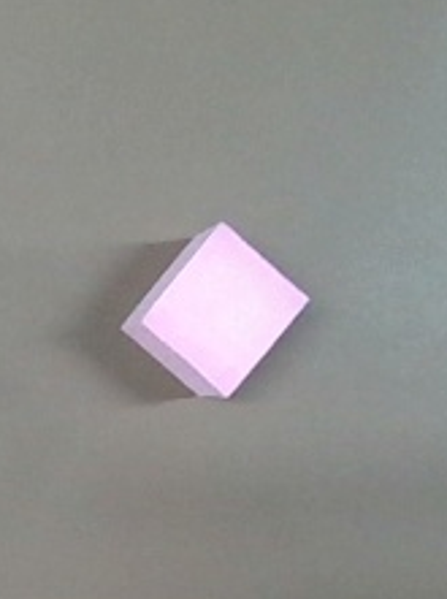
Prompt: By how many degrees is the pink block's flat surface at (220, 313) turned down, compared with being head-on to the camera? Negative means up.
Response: -4

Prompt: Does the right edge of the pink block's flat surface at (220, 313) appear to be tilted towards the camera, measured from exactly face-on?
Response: No

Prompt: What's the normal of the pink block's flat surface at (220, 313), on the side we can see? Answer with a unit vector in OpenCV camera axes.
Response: x=0.26, y=-0.08, z=-0.96

